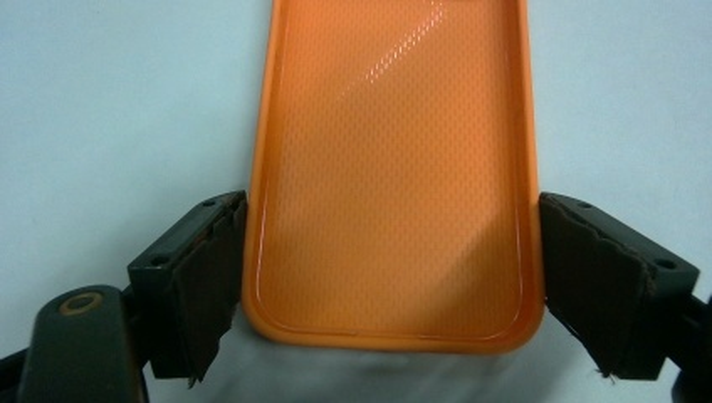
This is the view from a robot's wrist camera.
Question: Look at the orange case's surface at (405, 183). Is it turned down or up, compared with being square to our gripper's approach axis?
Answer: up

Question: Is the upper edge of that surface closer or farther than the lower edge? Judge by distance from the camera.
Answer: farther

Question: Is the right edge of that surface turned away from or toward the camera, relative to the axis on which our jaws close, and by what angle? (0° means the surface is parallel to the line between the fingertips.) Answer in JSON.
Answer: {"direction": "toward", "degrees": 2}

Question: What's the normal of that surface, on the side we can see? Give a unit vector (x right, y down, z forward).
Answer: x=-0.03, y=-0.22, z=-0.98

